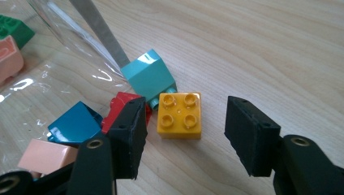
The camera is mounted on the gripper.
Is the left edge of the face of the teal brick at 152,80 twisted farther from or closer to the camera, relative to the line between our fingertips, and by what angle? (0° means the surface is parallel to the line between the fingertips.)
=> 17° closer
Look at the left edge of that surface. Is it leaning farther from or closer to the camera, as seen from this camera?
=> closer
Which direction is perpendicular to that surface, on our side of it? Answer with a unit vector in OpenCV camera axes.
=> (0.29, 0.21, -0.93)
